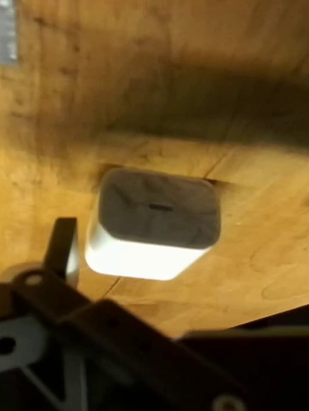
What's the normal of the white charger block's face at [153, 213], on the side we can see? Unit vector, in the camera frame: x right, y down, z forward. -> (0.19, -0.40, -0.90)
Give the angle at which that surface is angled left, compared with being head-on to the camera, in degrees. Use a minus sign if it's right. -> -12
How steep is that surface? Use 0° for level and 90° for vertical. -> 90 deg.
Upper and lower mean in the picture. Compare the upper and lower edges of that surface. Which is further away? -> Upper.
